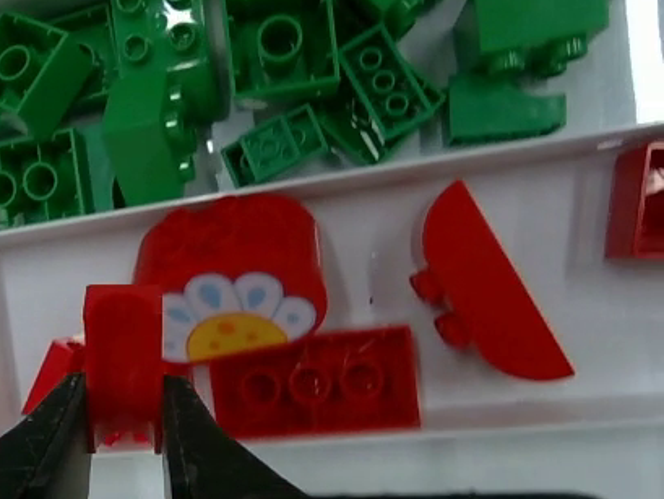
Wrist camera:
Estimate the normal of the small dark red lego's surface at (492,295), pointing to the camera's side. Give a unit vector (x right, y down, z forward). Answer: [0.00, -0.04, -1.00]
